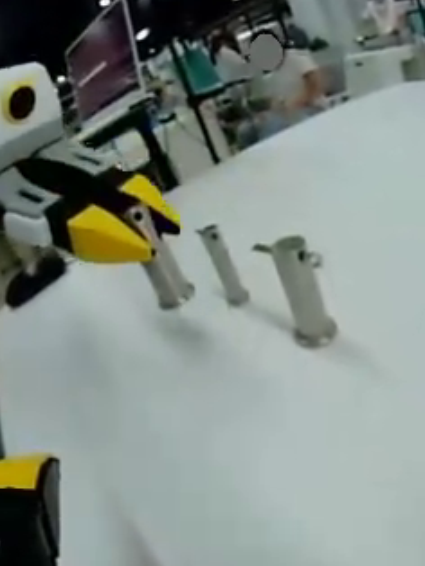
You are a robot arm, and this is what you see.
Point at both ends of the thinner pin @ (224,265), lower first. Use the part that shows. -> (241,304) and (206,225)
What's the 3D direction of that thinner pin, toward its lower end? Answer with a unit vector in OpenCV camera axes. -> [0.38, 0.80, 0.47]
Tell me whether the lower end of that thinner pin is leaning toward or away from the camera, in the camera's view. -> Away
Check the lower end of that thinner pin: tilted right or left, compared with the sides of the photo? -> Right
